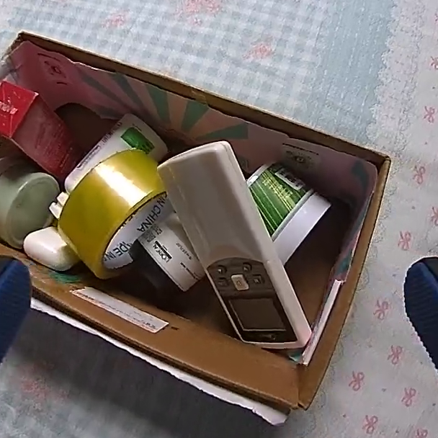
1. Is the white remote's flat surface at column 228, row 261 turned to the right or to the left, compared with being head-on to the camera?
Left
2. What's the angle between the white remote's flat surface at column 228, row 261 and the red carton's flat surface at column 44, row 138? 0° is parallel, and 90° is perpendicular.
81 deg
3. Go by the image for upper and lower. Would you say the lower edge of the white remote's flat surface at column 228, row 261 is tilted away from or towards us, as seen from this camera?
Away
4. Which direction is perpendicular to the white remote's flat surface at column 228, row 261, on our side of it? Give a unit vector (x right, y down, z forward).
(-0.52, 0.46, -0.72)
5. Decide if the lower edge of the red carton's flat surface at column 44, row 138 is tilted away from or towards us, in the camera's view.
Away
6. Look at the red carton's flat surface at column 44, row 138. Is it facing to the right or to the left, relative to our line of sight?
Right
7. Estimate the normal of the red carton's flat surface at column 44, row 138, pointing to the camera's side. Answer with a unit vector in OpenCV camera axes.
(0.91, 0.35, -0.21)
